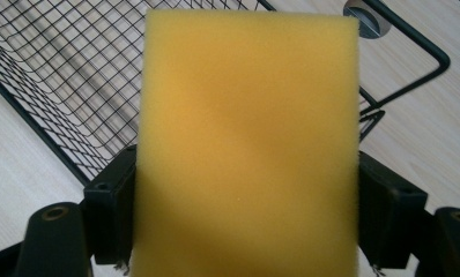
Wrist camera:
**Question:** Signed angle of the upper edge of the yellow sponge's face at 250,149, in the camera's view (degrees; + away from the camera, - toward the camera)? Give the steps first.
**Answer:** Normal (right, down, forward): (0.06, 0.01, -1.00)
Result: -3

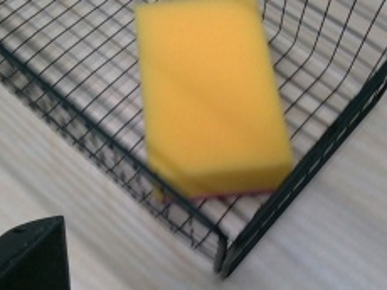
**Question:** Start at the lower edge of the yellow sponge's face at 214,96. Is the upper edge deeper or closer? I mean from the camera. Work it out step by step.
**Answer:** Normal (right, down, forward): (-0.02, -0.48, -0.88)
Result: Deeper.

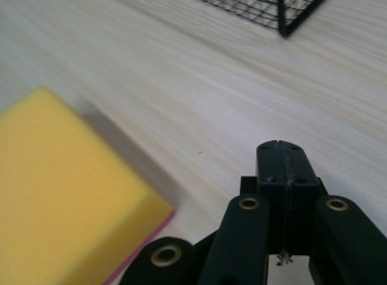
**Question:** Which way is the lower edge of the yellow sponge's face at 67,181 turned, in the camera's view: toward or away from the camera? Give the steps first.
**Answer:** Normal (right, down, forward): (-0.29, -0.48, -0.83)
Result: Toward.

